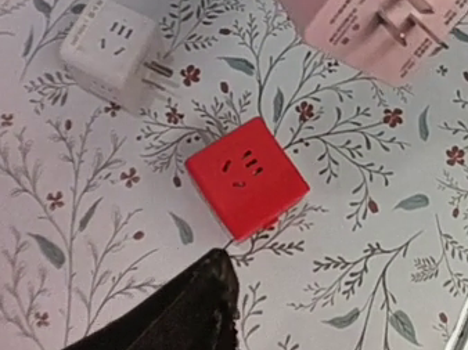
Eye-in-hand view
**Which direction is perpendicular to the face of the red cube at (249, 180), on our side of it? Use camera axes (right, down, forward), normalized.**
[0.01, -0.20, -0.98]

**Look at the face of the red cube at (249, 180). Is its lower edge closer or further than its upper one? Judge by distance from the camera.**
closer

